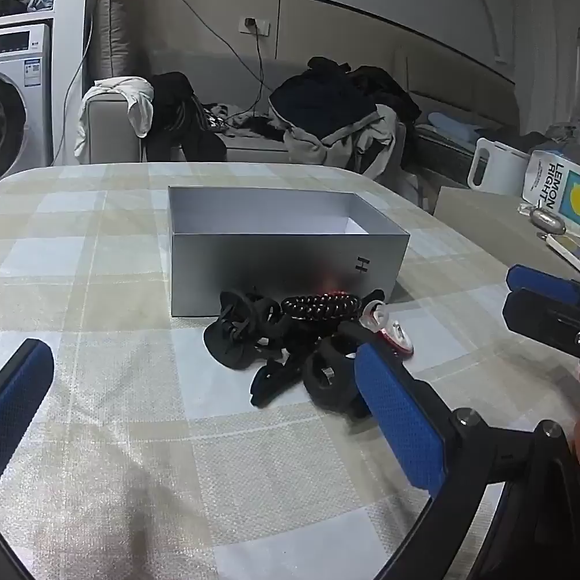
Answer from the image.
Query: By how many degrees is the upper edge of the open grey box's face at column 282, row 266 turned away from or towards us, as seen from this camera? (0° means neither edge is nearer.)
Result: 30 deg towards us
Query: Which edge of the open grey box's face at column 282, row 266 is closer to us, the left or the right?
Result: the left edge
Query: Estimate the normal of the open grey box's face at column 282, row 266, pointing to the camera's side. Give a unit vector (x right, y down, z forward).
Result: [0.35, 0.53, -0.77]
